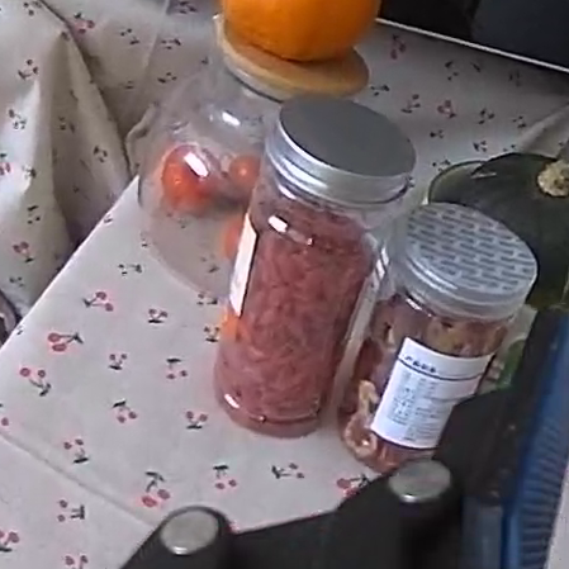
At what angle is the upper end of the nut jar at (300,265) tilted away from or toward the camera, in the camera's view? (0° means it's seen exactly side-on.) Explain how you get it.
Ends: upper (351,101); lower (260,431)
Axis, lower to upper (right, down, forward): x=0.23, y=-0.79, z=-0.57
Result: 35 degrees toward

